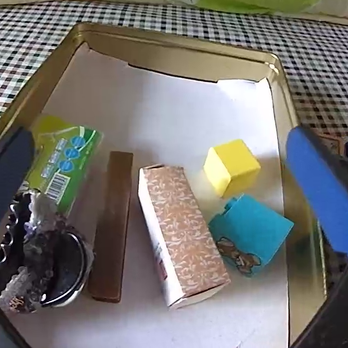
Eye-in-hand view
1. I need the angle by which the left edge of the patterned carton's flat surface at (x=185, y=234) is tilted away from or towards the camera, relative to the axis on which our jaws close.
6 deg towards
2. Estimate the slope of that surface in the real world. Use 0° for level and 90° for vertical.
2 deg
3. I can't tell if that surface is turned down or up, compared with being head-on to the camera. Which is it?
up
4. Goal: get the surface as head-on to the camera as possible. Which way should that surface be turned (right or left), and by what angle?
turn it 11 deg left
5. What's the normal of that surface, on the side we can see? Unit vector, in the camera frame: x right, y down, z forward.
(0.15, -0.55, -0.83)
